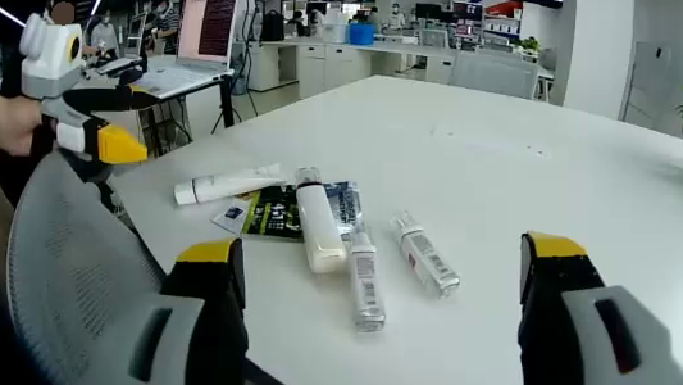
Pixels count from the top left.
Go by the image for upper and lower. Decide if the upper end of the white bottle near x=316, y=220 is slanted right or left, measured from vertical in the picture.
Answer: Left.
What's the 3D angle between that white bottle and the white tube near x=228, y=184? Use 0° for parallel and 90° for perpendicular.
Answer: 71 degrees.
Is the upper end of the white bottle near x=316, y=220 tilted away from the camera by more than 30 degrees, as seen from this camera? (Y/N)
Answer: Y
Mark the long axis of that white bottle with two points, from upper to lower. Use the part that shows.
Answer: x=305, y=168 and x=330, y=272
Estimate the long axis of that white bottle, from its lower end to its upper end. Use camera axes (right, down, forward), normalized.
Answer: [-0.22, -0.60, 0.77]
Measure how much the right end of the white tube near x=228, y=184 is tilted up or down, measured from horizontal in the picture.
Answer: Up by 12 degrees.
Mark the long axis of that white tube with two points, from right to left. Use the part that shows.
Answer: x=283, y=172 and x=174, y=195
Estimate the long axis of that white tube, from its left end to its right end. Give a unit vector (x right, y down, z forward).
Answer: [0.85, -0.28, 0.44]
